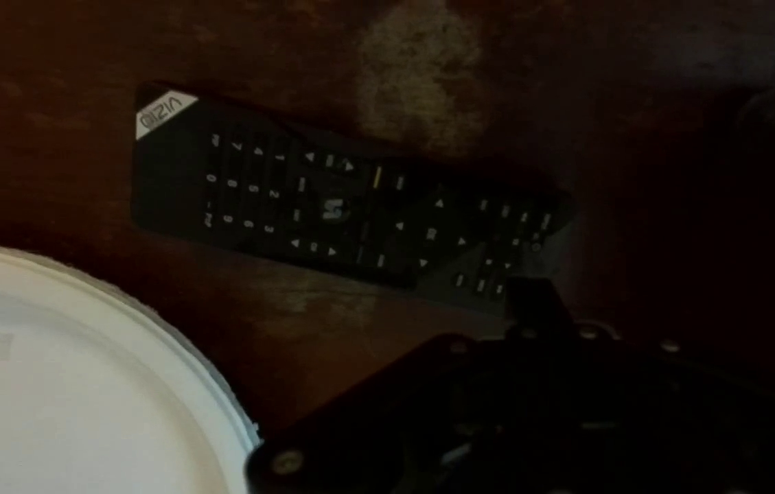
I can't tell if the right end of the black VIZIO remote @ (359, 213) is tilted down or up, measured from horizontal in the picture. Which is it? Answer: Down.
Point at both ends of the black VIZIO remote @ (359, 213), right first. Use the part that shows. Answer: (560, 270) and (124, 147)
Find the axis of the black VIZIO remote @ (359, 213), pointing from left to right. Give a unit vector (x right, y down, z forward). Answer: (0.96, 0.27, 0.04)
